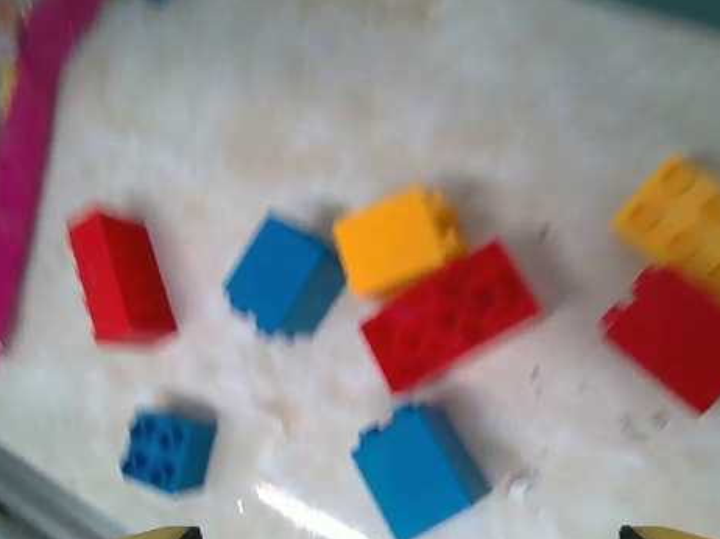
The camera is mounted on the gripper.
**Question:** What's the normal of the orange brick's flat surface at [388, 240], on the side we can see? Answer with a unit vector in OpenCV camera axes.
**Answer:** (-0.41, -0.19, -0.89)

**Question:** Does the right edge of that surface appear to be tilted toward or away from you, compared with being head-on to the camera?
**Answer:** toward

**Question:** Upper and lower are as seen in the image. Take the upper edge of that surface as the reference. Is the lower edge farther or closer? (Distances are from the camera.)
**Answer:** closer

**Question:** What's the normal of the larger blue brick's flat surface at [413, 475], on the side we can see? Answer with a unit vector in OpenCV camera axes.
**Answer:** (-0.41, -0.19, -0.89)

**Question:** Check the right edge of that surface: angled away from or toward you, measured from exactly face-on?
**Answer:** toward

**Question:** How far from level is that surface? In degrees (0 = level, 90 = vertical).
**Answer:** 0 degrees

